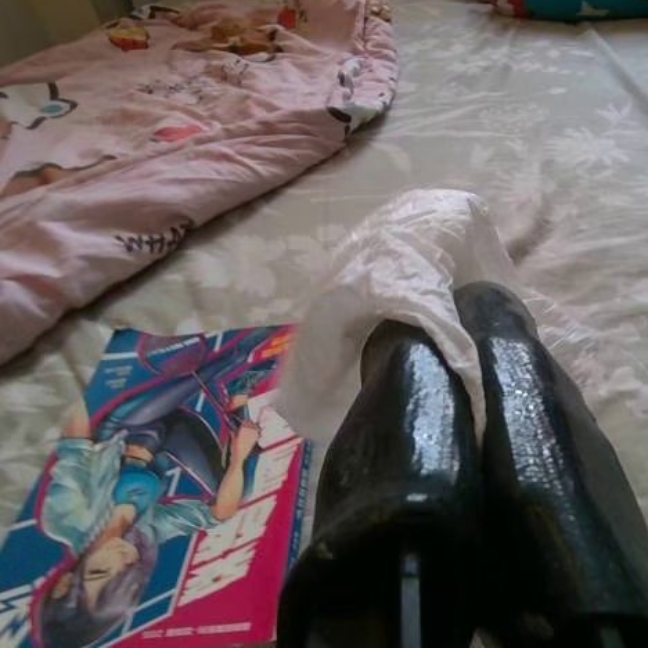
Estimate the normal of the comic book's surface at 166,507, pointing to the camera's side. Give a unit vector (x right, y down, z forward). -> [-0.19, -0.75, -0.64]
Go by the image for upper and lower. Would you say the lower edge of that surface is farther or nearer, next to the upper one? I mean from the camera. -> nearer
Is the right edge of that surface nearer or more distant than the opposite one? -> nearer
